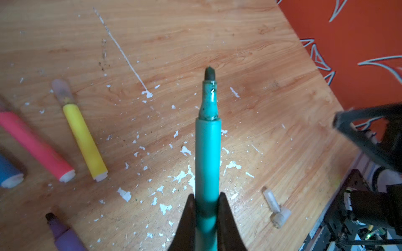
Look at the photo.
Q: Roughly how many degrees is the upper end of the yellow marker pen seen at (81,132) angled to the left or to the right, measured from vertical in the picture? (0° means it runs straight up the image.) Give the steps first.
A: Ends: upper (57,79); lower (102,179)
Result: 24° to the left.
